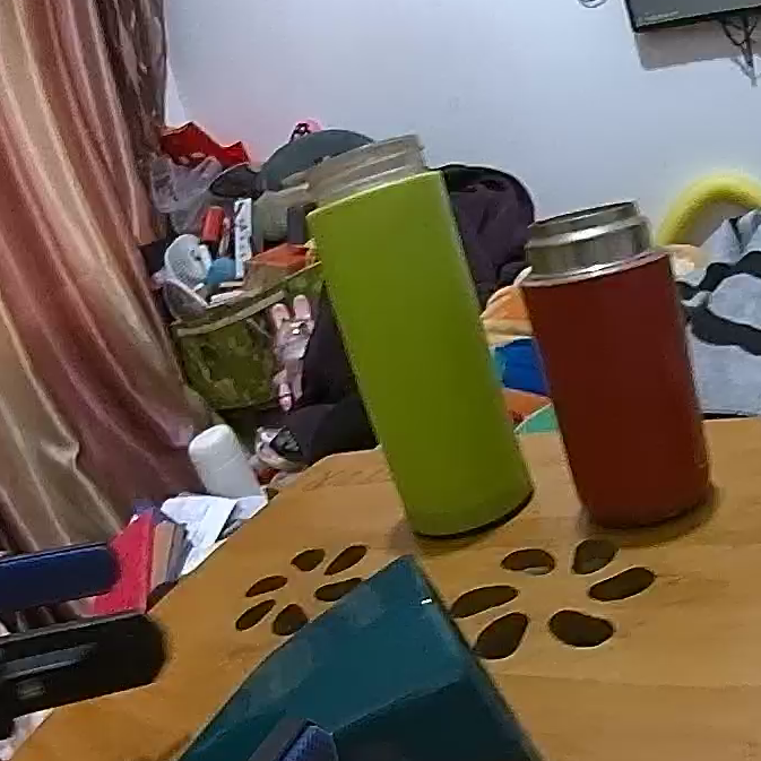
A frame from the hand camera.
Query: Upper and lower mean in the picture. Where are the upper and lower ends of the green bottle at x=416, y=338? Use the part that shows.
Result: x=365, y=146 and x=476, y=530
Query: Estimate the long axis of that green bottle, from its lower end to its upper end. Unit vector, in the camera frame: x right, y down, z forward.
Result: [-0.31, -0.93, -0.20]
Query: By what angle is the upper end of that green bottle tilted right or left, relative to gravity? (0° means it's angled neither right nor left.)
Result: Right by 1 degree.
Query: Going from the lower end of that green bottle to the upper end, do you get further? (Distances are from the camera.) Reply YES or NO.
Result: NO
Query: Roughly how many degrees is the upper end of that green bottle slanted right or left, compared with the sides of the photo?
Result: Left by 16 degrees.
